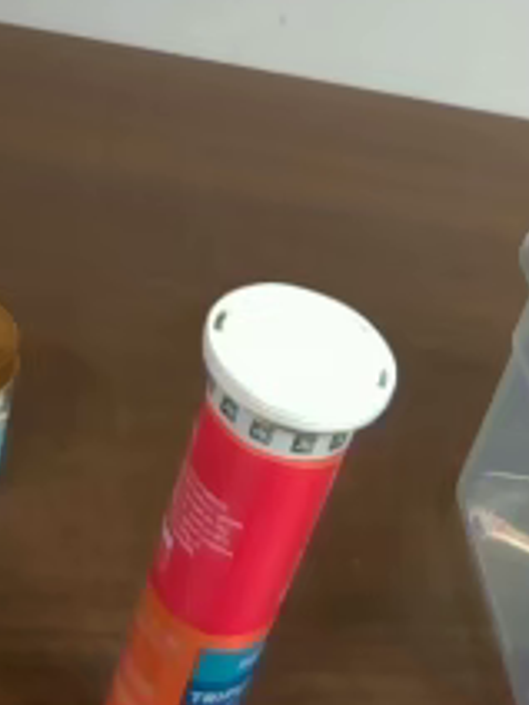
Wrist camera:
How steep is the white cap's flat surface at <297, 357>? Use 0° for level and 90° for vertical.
8°

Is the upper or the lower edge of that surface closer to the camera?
Lower

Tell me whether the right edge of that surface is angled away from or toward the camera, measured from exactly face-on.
Away

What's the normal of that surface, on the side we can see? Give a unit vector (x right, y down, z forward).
[0.18, -0.71, -0.69]

